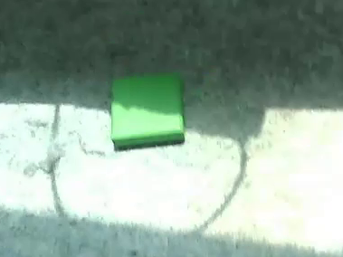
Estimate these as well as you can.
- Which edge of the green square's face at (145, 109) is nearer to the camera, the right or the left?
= right
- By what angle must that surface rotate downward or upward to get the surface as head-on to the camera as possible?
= turn it down by 32°
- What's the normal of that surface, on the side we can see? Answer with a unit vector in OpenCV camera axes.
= x=-0.15, y=-0.49, z=-0.86
